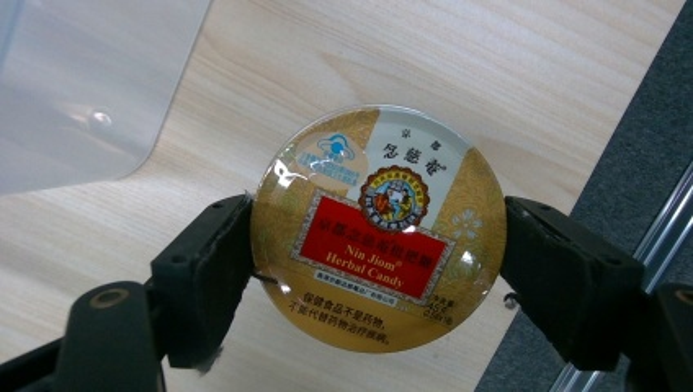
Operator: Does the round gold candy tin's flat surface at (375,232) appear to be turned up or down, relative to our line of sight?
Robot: down
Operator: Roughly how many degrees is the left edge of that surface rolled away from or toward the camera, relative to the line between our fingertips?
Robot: 0°
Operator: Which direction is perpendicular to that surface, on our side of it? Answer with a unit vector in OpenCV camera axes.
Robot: [0.01, 0.15, -0.99]
